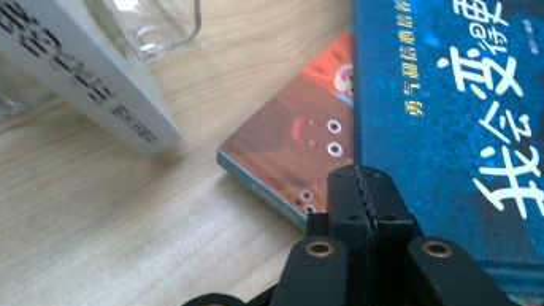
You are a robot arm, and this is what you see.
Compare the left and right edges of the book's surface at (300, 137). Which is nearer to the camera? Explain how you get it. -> Normal (right, down, forward): x=0.10, y=-0.47, z=-0.88
Result: The left edge.
